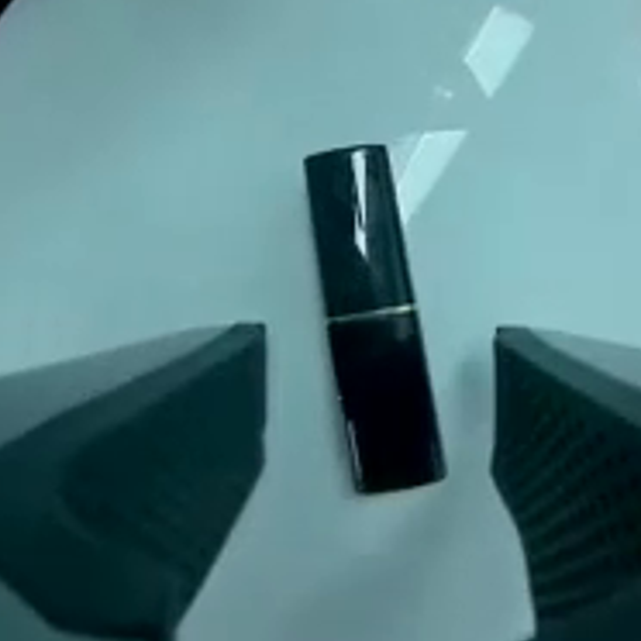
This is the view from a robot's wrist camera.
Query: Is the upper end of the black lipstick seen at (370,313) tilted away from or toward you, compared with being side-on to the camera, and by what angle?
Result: toward by 6°
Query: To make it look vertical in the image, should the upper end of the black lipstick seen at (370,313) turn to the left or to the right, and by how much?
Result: turn it right by 9°
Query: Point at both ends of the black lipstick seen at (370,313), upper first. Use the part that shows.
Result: (346,149) and (399,489)
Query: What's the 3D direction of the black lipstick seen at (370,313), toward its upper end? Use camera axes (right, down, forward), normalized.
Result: [-0.14, -0.99, -0.10]
